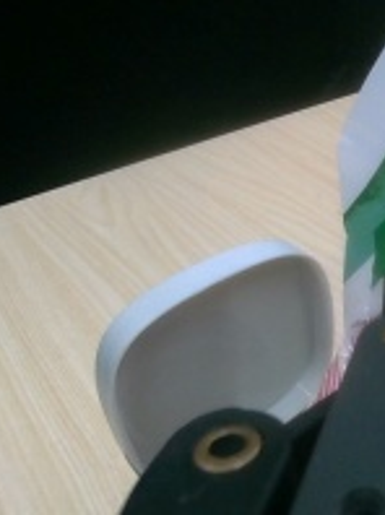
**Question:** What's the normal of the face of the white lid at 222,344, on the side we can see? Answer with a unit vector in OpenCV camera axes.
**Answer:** x=0.52, y=0.51, z=-0.68

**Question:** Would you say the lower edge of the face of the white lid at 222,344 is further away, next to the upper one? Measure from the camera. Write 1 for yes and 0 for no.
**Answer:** 1

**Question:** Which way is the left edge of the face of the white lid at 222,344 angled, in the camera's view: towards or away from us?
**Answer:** Towards us

